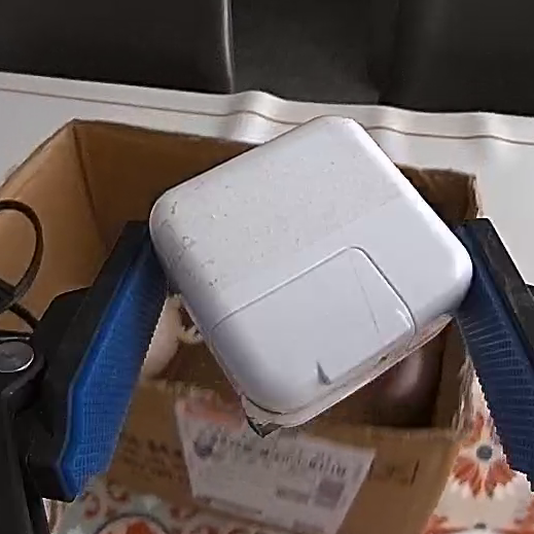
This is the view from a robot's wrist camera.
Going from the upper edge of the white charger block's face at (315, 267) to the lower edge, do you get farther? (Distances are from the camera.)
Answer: Nope.
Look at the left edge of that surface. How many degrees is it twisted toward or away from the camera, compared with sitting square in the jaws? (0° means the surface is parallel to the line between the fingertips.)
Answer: Toward by 2°.
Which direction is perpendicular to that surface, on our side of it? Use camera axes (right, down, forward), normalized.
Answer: x=-0.02, y=-0.36, z=-0.93
